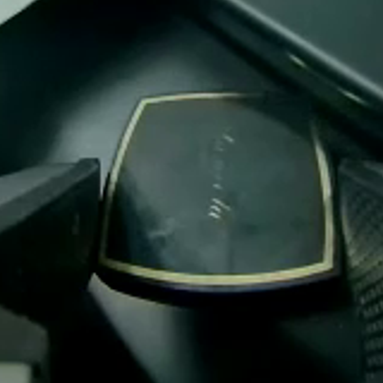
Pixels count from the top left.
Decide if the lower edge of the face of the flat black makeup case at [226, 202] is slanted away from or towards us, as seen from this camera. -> towards
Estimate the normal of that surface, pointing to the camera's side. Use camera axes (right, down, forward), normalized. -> [-0.13, -0.33, -0.94]
